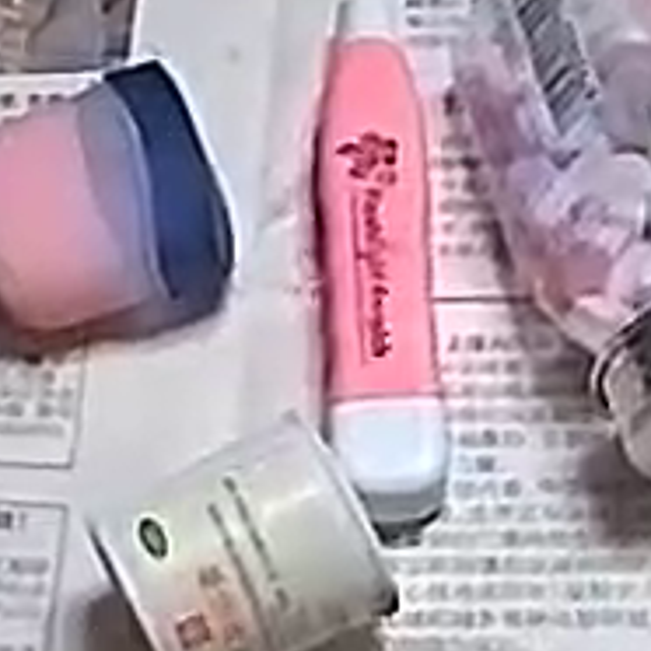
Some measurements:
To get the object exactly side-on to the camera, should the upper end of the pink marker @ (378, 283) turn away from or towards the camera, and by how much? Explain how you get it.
Ends: upper (366, 28); lower (390, 538)
Axis, lower to upper (right, down, forward): (-0.03, -0.84, 0.53)
Result: Turn it towards the camera by 34 deg
